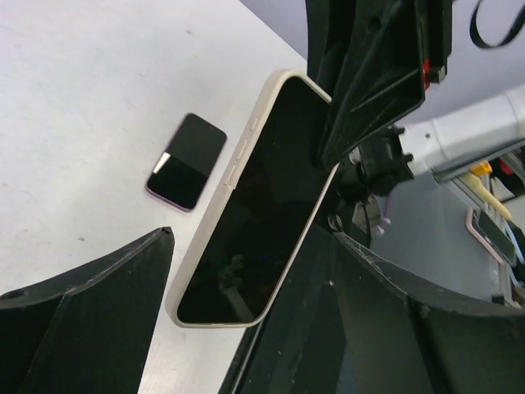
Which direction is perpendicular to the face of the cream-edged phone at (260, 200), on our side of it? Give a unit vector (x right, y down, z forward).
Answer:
(0.61, 0.31, -0.73)
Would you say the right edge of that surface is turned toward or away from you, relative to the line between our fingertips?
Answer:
away
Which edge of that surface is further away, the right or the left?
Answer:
right
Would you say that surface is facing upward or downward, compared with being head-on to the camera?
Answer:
down
